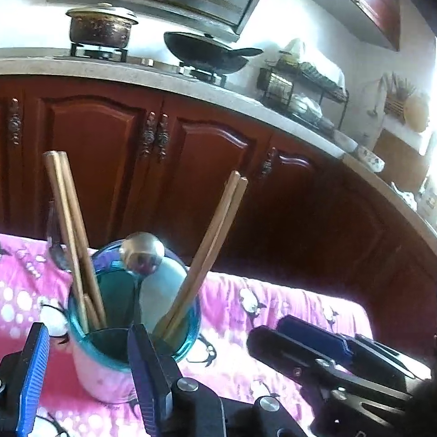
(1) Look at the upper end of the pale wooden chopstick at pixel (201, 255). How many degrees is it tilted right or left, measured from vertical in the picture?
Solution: Right by 26 degrees
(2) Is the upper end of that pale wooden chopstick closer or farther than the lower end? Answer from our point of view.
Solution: Closer
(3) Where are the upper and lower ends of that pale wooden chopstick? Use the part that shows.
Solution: (237, 171) and (157, 336)
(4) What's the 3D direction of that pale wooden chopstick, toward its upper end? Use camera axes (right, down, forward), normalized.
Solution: [0.42, -0.89, -0.20]
